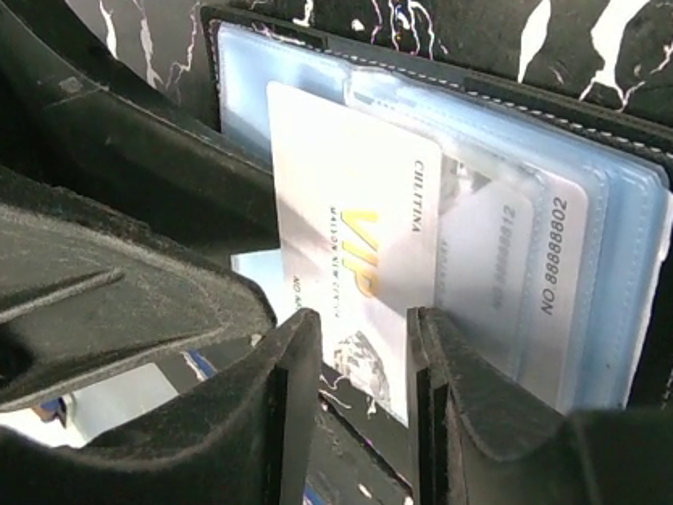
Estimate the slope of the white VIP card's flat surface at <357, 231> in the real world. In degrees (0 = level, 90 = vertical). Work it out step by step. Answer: Normal (right, down, forward): (-0.73, 0.40, -0.55)
Up: (-0.77, 0.37, -0.52)
Result: 3 deg.
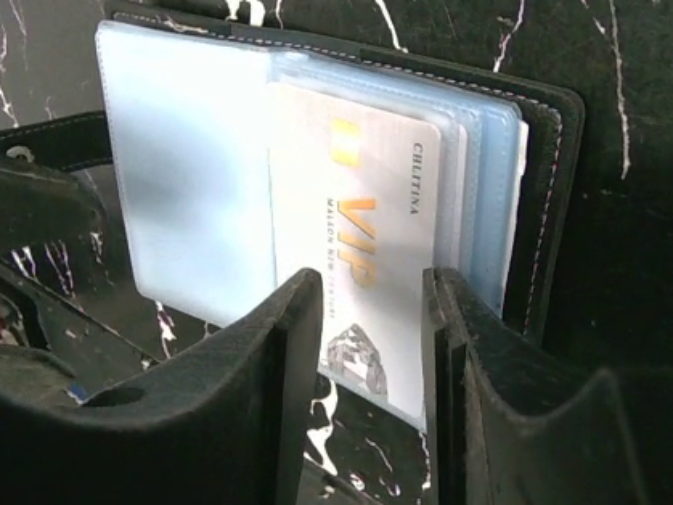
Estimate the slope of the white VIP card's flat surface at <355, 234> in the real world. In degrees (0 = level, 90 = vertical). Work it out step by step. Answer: Normal (right, down, forward): (-0.64, 0.41, -0.65)
Up: (-0.66, 0.40, -0.64)
Result: 1 deg.
